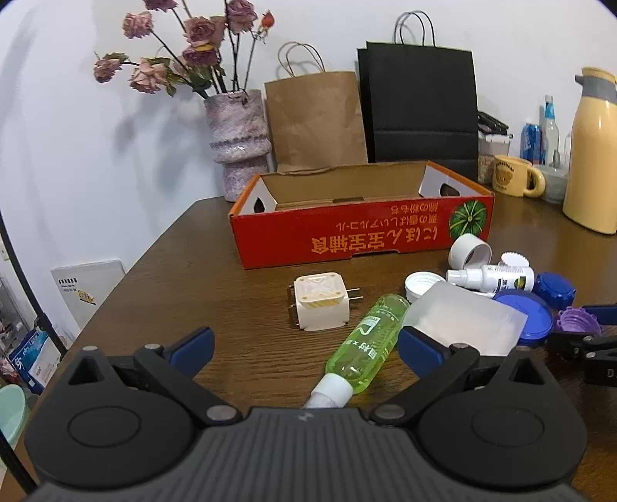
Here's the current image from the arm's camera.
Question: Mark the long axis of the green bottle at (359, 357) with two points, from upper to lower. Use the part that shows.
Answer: (401, 296) and (314, 414)

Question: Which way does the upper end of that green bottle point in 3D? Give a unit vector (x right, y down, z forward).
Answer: x=0.60, y=-0.50, z=0.62

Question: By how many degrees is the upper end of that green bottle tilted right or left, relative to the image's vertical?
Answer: Right by 36 degrees.

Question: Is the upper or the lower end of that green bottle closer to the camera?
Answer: Lower.

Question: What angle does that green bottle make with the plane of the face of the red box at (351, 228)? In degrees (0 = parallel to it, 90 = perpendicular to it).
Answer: 50 degrees.

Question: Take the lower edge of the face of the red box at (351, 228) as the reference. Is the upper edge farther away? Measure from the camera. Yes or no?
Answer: No.

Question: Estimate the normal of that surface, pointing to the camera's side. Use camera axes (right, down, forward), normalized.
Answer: x=0.03, y=0.50, z=-0.86

